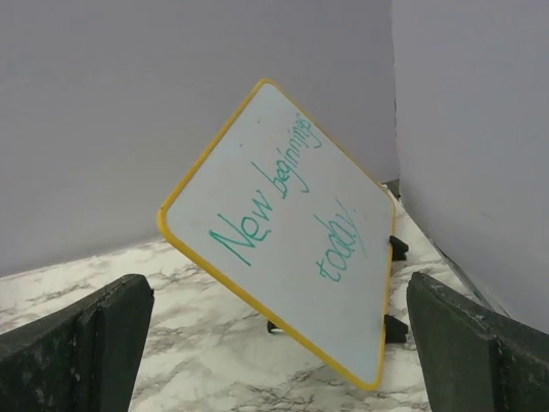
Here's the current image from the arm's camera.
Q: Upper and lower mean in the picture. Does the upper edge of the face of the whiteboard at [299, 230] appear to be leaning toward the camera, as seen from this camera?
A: no
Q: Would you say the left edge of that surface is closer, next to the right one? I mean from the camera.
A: yes
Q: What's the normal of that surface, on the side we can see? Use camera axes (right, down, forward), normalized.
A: (0.63, -0.51, -0.58)
